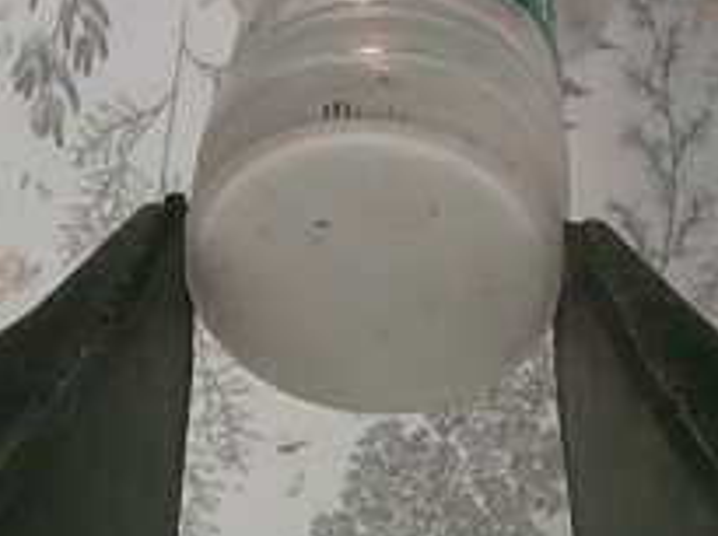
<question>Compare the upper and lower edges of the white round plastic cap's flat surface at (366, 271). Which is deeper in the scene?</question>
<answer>lower</answer>
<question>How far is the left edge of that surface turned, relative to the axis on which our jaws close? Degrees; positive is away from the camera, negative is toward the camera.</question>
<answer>2</answer>
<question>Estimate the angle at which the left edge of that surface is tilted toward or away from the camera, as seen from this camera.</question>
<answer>4 degrees away</answer>
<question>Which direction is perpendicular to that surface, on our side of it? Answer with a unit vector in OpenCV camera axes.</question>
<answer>(-0.06, 0.60, -0.80)</answer>
